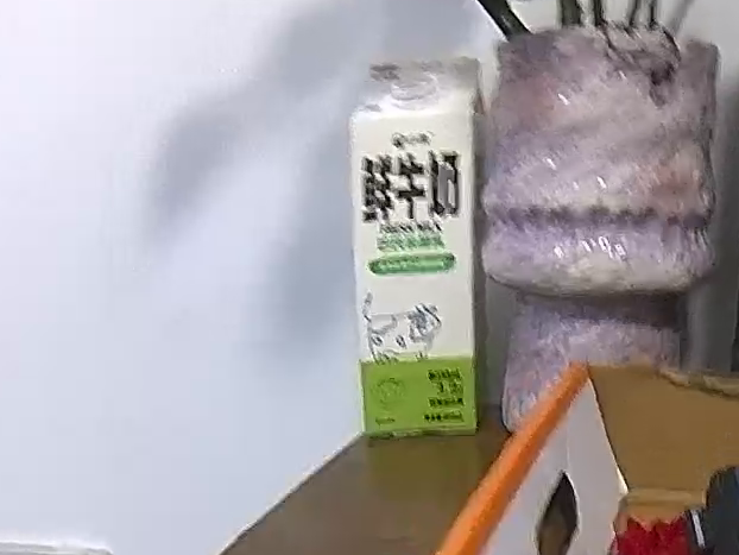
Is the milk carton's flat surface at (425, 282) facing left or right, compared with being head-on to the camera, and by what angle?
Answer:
10° left
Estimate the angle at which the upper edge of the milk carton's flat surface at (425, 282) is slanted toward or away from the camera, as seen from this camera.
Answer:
8° toward the camera
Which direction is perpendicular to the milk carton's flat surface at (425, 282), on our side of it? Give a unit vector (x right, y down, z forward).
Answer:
x=-0.24, y=0.14, z=-0.96
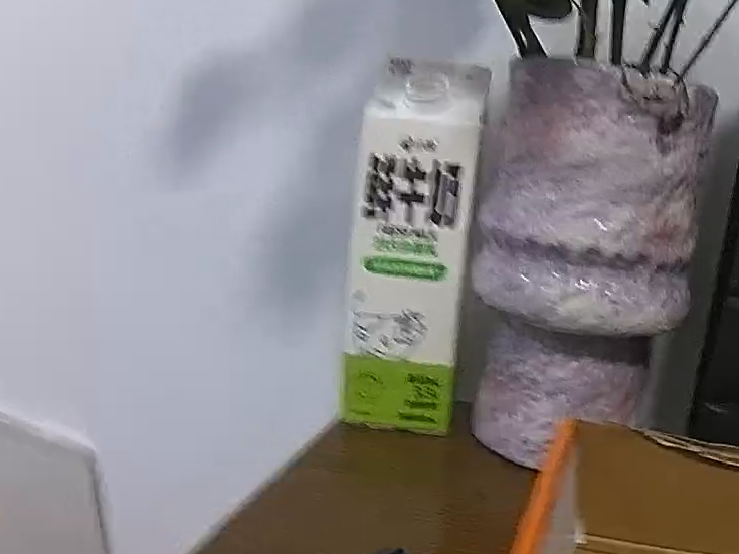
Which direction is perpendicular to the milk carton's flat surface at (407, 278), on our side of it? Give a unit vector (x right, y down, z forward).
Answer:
x=-0.21, y=0.20, z=-0.96
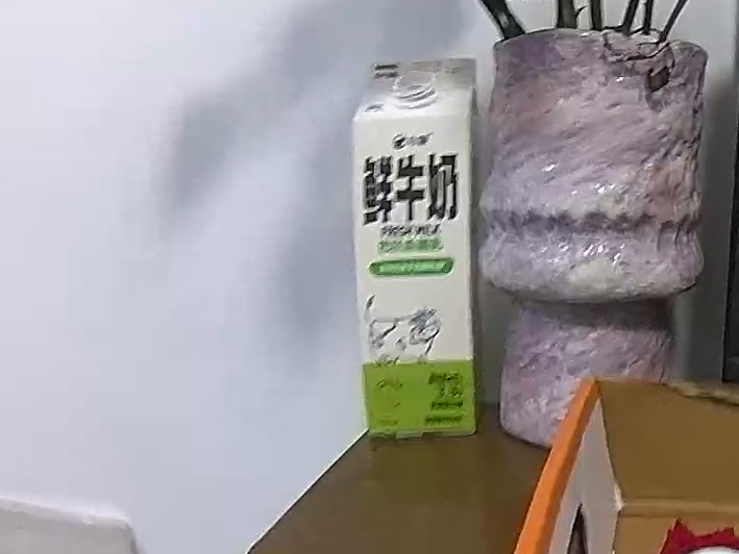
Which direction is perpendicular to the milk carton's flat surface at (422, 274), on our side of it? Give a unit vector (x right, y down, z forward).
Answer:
x=-0.22, y=0.16, z=-0.96
